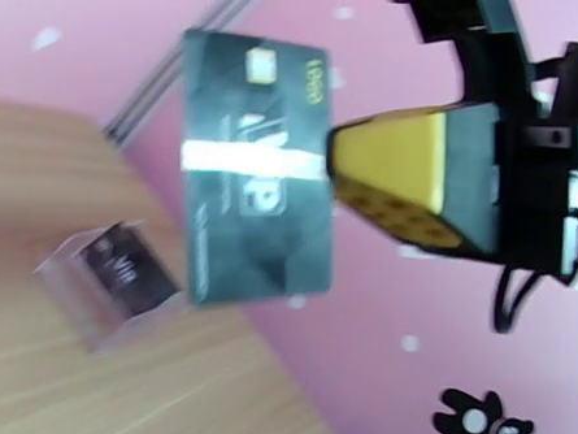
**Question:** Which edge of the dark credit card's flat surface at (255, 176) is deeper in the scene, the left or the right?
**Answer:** the right edge

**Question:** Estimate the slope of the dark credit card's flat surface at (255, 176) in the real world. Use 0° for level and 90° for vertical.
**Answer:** 56°

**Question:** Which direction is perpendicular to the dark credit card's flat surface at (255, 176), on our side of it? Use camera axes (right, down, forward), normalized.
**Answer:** [0.49, 0.00, -0.87]

